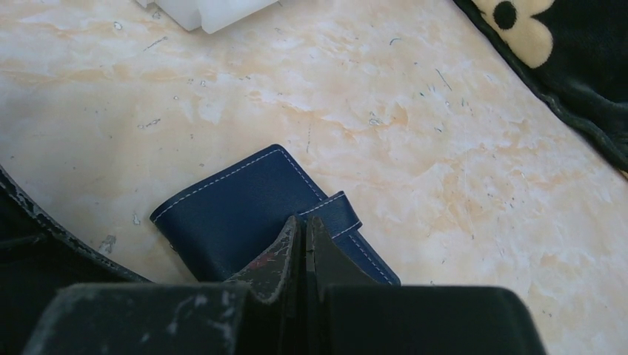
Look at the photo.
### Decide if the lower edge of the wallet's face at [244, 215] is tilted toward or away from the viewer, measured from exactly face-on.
toward

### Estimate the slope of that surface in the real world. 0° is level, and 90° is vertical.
9 deg

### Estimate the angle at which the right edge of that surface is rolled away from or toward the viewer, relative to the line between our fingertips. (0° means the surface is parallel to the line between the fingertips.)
away by 17 deg

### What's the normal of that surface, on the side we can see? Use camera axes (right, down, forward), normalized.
x=0.31, y=-0.31, z=-0.90

